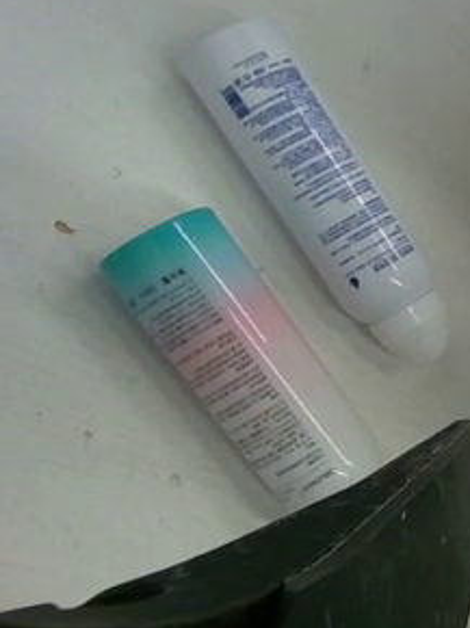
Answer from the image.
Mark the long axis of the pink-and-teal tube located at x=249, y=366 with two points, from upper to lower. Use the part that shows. x=153, y=227 and x=338, y=493
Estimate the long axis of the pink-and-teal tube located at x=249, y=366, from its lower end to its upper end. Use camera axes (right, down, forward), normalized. x=-0.52, y=-0.85, z=0.02
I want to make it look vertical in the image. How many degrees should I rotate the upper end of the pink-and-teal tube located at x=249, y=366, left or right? turn it 35° right
